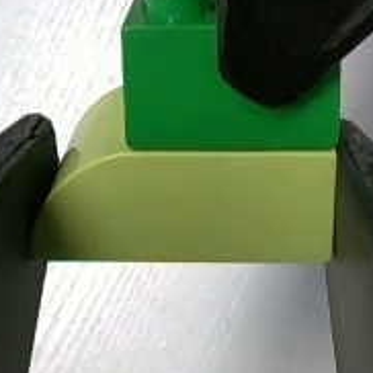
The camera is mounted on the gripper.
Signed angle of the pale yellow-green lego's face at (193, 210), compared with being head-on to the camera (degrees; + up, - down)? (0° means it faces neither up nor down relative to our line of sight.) -32
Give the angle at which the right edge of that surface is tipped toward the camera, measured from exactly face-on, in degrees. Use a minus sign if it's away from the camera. 3
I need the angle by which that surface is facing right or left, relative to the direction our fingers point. 1° left
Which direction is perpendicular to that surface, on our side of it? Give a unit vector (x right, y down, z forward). (-0.05, 0.51, -0.86)
